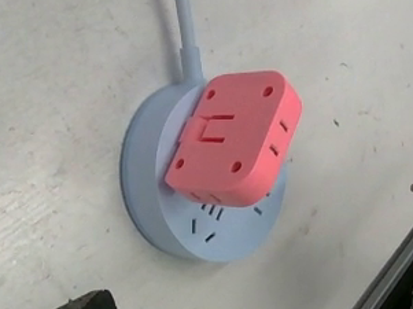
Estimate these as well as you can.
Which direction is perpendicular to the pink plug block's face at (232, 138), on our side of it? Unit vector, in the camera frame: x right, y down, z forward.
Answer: (-0.59, -0.53, -0.61)
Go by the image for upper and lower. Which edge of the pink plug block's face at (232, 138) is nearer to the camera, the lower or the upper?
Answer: lower
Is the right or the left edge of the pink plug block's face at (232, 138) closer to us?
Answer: right
